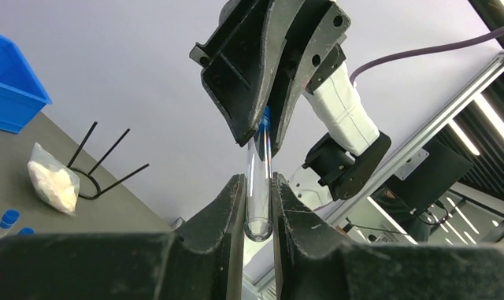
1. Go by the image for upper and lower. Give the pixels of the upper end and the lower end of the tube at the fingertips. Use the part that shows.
263,107 and 256,241
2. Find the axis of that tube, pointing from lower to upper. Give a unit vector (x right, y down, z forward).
(0.05, -0.61, 0.79)
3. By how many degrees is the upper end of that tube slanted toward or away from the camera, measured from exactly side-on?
51 degrees away from the camera
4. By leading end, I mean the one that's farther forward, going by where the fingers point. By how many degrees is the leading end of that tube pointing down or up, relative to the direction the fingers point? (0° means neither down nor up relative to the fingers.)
14 degrees down
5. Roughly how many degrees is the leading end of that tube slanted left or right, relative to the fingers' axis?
2 degrees right
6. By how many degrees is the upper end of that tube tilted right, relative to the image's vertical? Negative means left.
3
